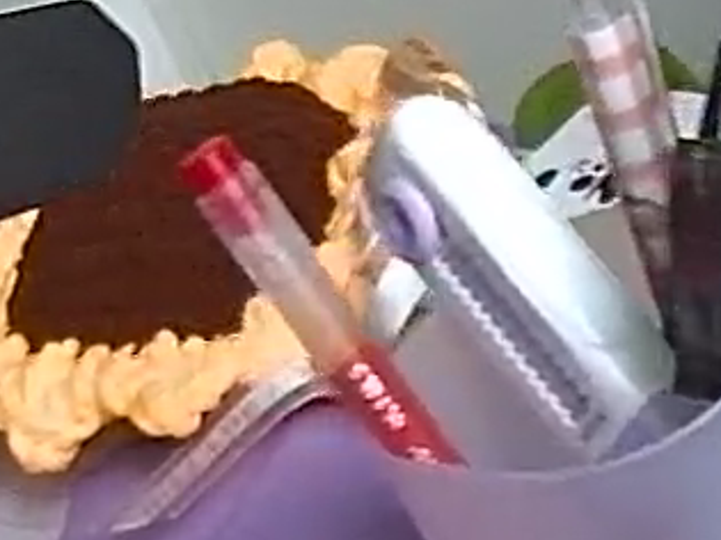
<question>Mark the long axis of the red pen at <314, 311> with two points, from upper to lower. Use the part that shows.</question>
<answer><196, 146> and <437, 474></answer>
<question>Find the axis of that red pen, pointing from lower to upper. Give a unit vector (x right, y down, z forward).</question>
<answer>(-0.56, -0.77, -0.29)</answer>
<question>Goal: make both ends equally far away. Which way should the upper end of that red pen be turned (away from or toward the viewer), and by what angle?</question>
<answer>turn it away from the viewer by 17 degrees</answer>
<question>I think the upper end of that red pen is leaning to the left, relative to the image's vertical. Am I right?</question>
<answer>yes</answer>
